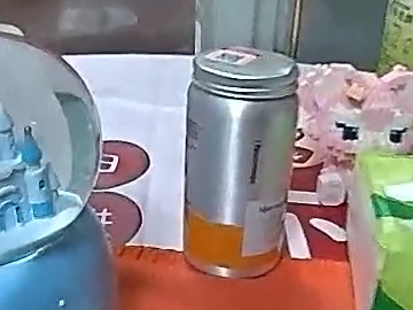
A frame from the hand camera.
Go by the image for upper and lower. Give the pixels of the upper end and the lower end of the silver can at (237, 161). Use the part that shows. (241, 46) and (232, 277)
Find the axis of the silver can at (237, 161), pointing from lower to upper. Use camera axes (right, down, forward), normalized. [0.02, -0.93, -0.37]
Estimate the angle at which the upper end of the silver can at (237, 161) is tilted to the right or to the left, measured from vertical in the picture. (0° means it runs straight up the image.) To the right by 2°
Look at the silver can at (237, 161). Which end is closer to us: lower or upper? The upper end
